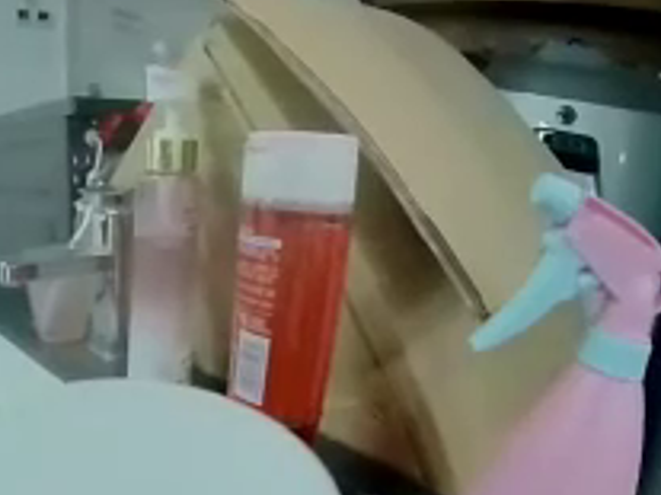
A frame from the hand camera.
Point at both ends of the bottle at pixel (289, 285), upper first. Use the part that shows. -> (300, 133) and (271, 431)
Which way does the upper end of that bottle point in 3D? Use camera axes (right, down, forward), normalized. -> x=0.10, y=-0.99, z=-0.11
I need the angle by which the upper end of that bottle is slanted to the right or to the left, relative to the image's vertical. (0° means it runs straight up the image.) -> right by 6°
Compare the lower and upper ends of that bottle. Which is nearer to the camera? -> upper
